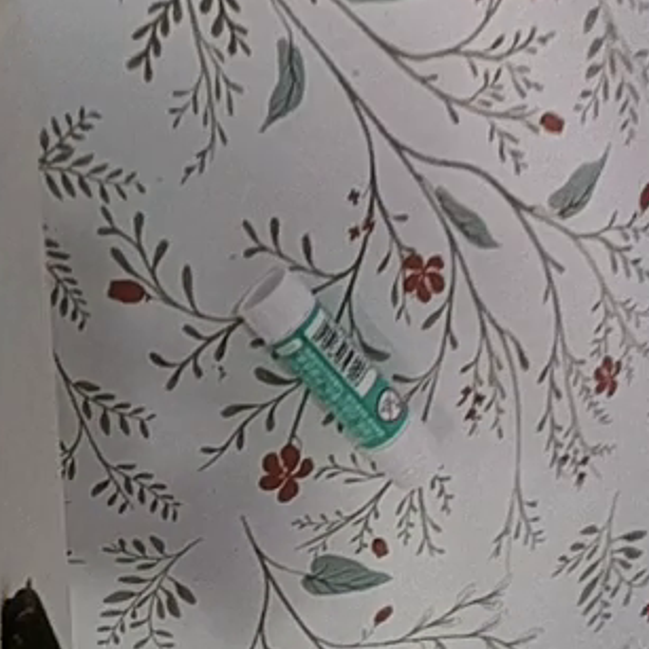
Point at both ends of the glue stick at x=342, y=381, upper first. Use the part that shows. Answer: x=255, y=285 and x=425, y=479
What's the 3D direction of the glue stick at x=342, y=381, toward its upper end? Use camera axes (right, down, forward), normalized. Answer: x=-0.63, y=-0.69, z=-0.36
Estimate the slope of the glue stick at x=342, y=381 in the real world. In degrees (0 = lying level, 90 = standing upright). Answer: 0°.
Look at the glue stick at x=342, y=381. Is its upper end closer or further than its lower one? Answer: Closer.
